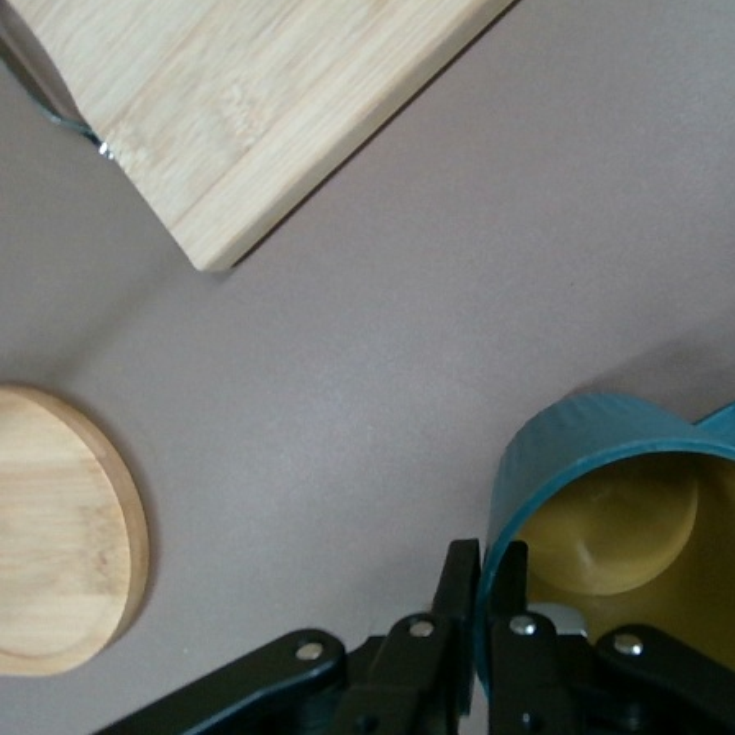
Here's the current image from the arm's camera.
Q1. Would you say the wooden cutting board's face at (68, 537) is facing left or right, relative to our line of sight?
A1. Left.

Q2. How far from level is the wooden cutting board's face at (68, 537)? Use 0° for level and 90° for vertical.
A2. 1°.

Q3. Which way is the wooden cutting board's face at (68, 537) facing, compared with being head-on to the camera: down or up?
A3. Down.

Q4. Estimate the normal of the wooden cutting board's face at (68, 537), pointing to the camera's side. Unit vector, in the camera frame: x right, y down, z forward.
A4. x=-0.44, y=0.17, z=-0.88

